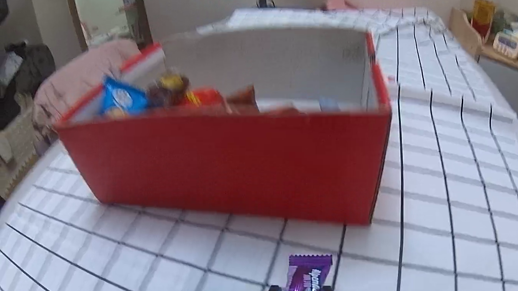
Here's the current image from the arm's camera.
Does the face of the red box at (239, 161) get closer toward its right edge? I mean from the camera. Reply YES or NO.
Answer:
YES
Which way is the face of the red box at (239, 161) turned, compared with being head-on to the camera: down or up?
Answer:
down
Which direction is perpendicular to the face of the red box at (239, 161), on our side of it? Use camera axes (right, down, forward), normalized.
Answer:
x=-0.23, y=0.65, z=-0.72
